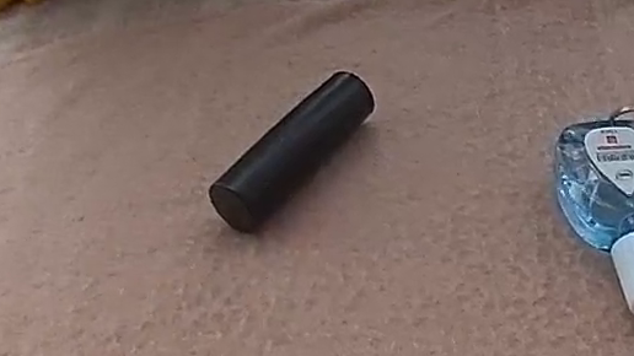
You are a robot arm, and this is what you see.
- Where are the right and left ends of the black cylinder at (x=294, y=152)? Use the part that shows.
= (x=367, y=84) and (x=225, y=222)
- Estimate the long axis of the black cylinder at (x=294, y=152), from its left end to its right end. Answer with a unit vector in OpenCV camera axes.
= (0.62, -0.63, 0.47)
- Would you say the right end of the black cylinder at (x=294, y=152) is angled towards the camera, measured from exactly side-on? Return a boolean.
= False
